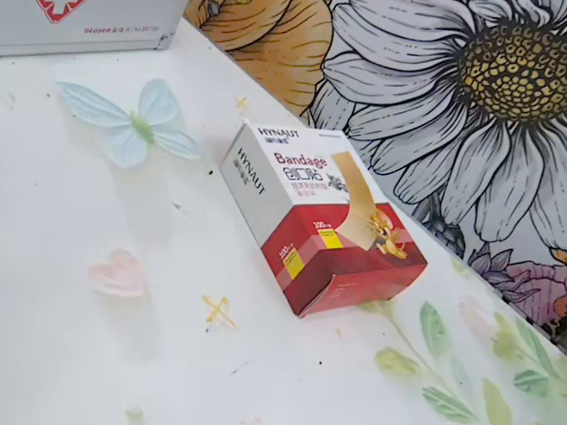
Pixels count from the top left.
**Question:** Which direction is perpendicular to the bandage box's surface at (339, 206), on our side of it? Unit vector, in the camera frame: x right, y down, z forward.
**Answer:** (0.51, -0.65, -0.57)

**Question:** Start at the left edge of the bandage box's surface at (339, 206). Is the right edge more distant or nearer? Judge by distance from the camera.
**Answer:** More distant

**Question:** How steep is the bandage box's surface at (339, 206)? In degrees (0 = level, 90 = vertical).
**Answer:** 0 deg

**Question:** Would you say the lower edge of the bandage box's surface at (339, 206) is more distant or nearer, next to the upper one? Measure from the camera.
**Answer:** Nearer

